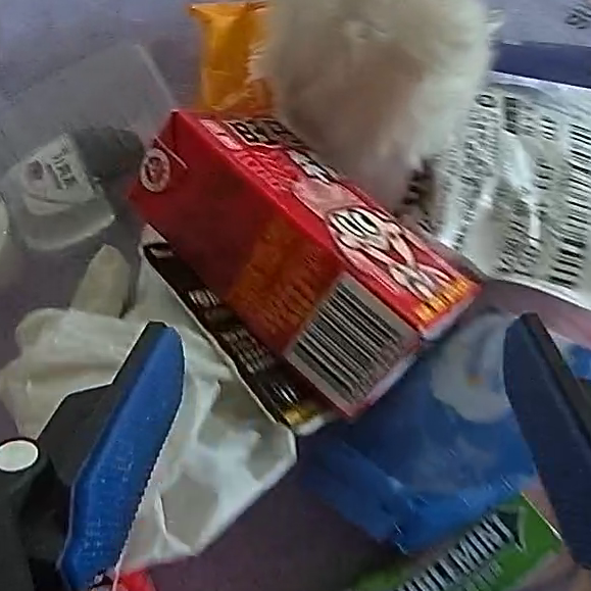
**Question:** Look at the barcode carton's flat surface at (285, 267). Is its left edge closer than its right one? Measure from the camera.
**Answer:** No.

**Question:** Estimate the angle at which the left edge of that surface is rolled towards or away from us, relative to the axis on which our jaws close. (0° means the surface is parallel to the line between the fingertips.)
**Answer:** Away by 27 deg.

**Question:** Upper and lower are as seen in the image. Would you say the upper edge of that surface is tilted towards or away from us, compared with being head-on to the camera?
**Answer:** Towards.

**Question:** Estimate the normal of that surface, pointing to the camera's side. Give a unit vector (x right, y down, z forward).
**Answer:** [-0.51, 0.18, -0.84]

